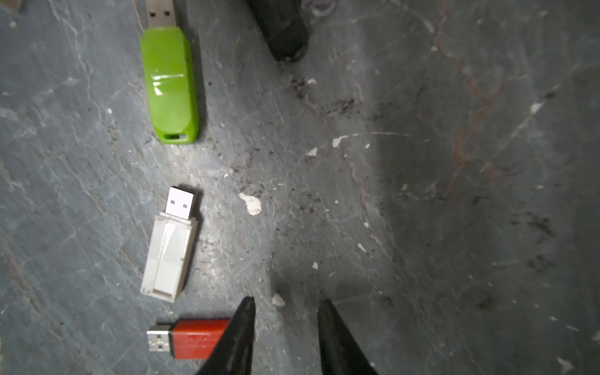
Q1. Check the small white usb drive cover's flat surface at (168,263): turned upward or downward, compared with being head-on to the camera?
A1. downward

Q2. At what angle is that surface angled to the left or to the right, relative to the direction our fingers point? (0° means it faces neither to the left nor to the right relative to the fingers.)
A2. 2° to the right

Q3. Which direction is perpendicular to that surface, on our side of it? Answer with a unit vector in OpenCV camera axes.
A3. [0.08, 0.16, -0.98]

